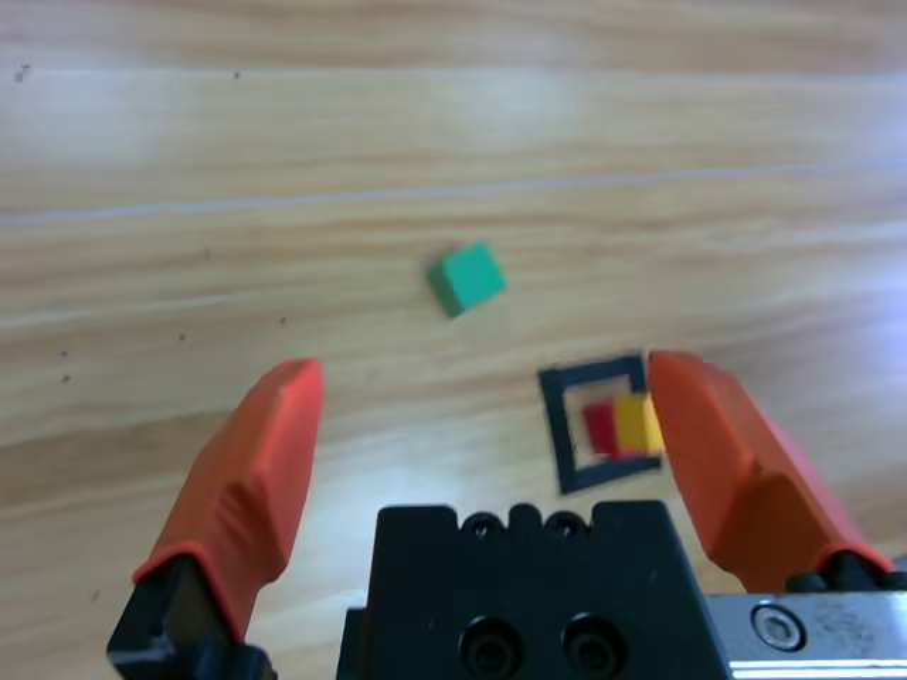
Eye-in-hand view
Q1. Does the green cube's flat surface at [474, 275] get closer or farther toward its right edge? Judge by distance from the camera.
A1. farther

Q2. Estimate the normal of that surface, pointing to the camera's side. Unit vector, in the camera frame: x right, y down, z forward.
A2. x=0.28, y=-0.13, z=-0.95

